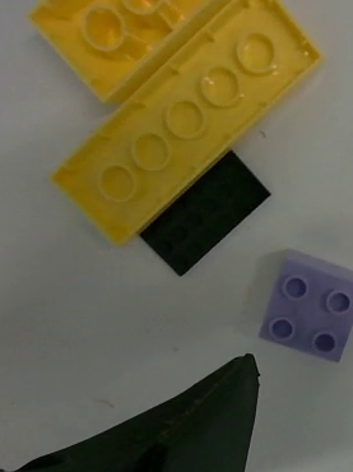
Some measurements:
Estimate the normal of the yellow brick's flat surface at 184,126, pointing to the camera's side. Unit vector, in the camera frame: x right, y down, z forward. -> (-0.22, 0.12, -0.97)
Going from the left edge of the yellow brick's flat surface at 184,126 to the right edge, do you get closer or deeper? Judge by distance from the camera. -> closer
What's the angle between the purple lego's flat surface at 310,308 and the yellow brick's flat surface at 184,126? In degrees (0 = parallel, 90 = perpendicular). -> 5 degrees
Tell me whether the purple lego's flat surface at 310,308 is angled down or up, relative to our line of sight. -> down
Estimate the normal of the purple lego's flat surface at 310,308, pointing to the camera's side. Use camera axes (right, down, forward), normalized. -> (-0.30, 0.16, -0.94)
